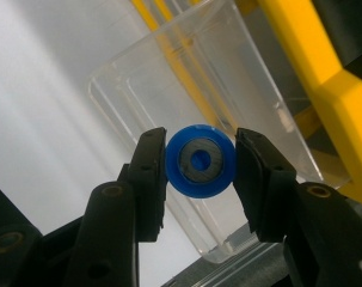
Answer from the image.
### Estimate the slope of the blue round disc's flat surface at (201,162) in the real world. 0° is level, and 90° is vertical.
14 degrees

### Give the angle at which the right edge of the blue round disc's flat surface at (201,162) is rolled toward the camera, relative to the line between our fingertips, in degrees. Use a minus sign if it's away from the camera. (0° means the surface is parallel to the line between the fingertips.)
2

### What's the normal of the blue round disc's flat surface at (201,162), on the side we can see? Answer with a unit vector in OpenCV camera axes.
x=-0.02, y=0.01, z=-1.00

